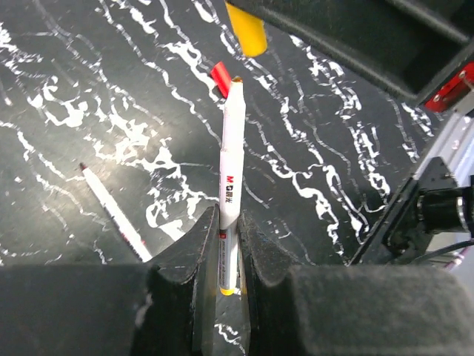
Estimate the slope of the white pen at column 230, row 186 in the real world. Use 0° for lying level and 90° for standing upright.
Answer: 38 degrees.
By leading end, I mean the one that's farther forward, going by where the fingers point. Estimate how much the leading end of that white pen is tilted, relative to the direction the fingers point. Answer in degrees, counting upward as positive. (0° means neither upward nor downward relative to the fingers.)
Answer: 73
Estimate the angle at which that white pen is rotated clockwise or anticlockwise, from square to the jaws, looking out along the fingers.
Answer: Clockwise by 2 degrees.
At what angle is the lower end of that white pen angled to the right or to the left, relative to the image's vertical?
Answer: To the left by 2 degrees.
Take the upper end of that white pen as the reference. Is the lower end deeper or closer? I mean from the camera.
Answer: Deeper.
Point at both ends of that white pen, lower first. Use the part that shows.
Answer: column 226, row 295 and column 235, row 78
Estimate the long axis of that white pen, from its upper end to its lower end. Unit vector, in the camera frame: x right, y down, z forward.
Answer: x=-0.05, y=0.85, z=0.53
